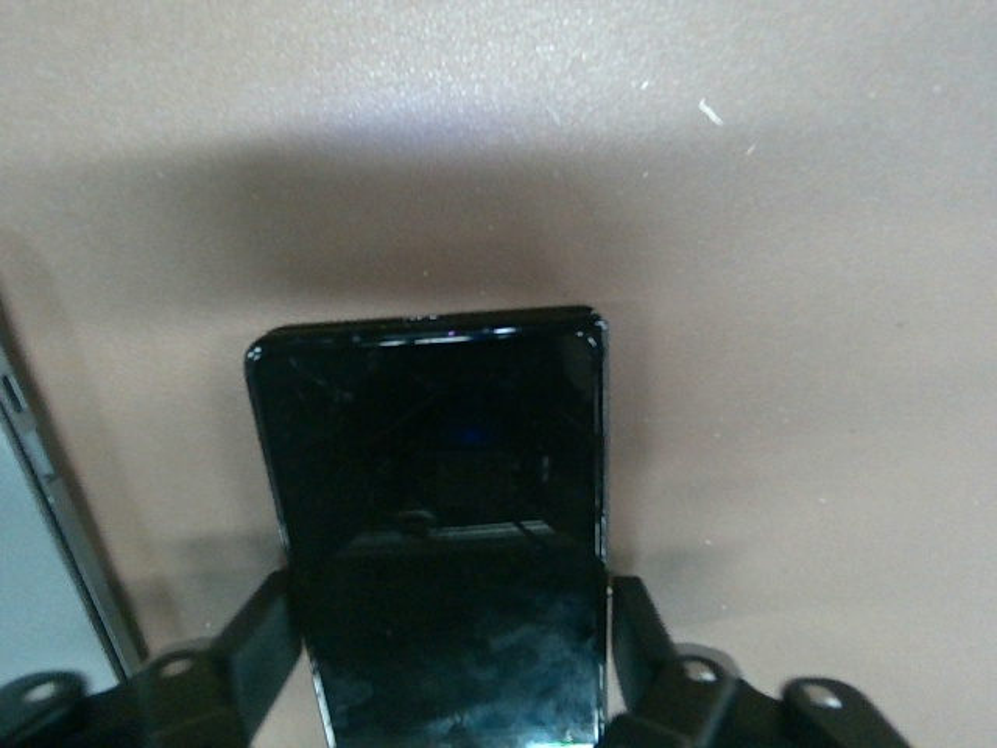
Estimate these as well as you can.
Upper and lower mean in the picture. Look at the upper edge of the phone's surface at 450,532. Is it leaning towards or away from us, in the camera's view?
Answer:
towards us
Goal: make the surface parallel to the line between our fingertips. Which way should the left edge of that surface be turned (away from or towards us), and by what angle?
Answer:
turn it 1° away from us
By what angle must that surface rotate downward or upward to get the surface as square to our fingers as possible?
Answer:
turn it 12° upward
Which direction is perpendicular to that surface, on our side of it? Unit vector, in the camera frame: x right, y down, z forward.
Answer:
x=0.03, y=0.31, z=-0.95
